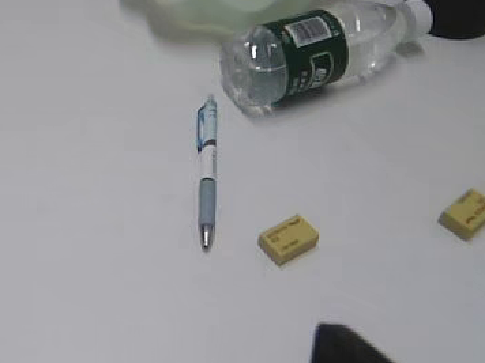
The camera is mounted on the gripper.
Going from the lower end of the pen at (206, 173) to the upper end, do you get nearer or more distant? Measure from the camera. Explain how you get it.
Ends: upper (206, 95); lower (207, 250)
Axis, lower to upper (right, down, forward): (-0.04, -0.72, 0.70)
Result: more distant
